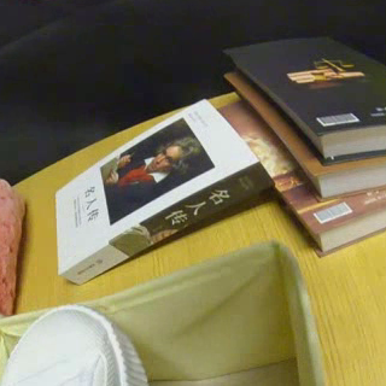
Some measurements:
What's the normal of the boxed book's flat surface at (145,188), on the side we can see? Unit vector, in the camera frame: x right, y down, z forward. x=-0.53, y=-0.59, z=-0.61
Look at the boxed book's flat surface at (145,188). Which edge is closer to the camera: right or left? the right edge
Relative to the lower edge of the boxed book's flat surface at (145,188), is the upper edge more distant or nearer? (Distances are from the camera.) more distant
